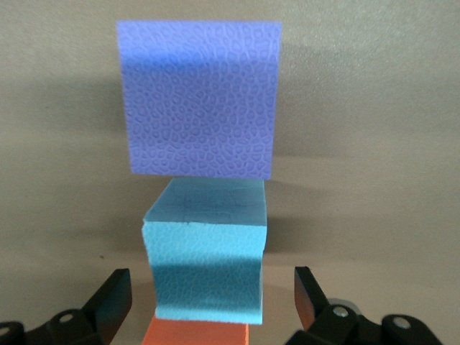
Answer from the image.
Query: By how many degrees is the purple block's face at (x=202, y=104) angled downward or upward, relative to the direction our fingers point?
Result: Down by 16°
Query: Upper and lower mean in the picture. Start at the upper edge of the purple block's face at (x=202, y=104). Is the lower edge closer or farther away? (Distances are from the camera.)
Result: Farther away
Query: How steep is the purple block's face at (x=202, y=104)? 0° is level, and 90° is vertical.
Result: 3°
